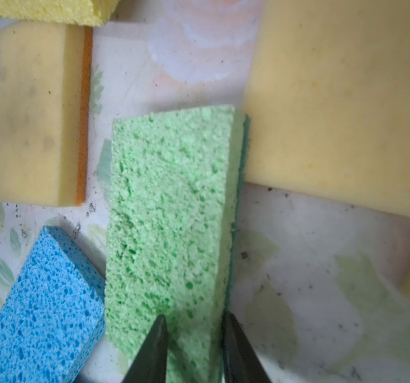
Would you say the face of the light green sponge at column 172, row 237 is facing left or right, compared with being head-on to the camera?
Left.

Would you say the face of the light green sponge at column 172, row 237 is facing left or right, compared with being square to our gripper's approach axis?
Left.

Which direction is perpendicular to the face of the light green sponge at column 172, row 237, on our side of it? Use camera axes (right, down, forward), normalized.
x=-0.54, y=0.01, z=-0.84

